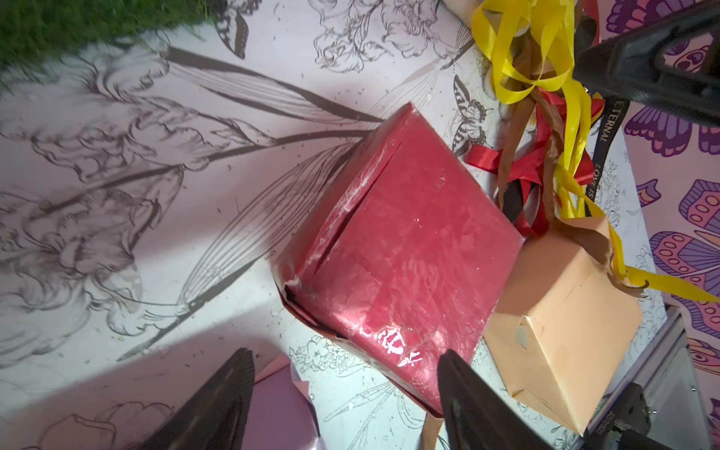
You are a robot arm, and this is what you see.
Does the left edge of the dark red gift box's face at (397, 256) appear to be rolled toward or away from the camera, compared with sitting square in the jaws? Toward the camera.
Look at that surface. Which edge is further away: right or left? The right edge.
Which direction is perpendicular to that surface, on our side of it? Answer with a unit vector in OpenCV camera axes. [0.43, -0.06, -0.90]
